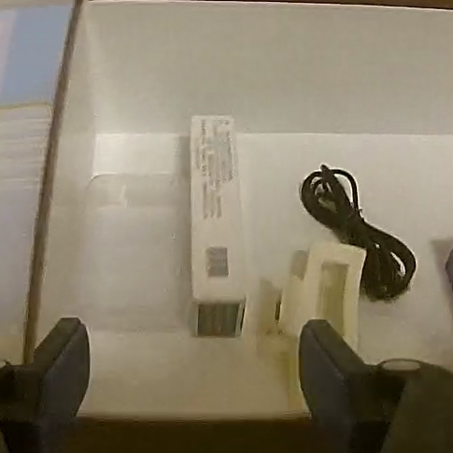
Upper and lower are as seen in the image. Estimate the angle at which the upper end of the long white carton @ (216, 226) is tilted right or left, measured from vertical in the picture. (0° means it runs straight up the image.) 2° left
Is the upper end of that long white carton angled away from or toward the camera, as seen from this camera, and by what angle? 37° away from the camera
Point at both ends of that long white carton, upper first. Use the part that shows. (212, 115) and (220, 336)
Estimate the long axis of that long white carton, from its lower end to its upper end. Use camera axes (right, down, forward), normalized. x=-0.04, y=-0.81, z=0.59
